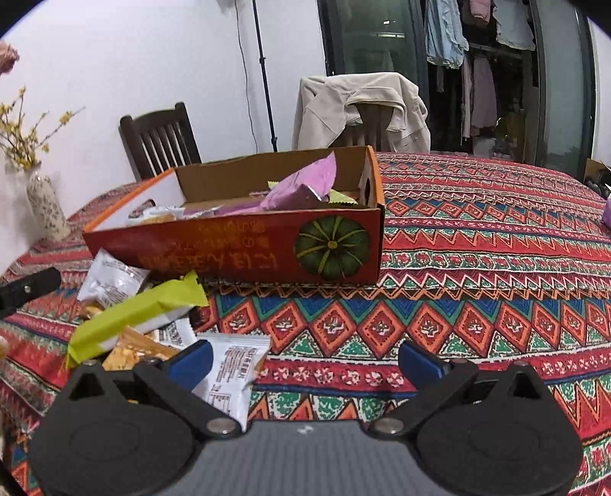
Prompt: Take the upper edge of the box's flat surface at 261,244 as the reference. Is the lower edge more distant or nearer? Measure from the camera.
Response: More distant.

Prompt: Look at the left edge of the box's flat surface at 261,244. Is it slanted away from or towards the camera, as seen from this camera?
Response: Away from the camera.

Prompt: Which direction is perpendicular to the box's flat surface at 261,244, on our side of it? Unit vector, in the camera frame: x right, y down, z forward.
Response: x=-0.15, y=0.58, z=-0.80

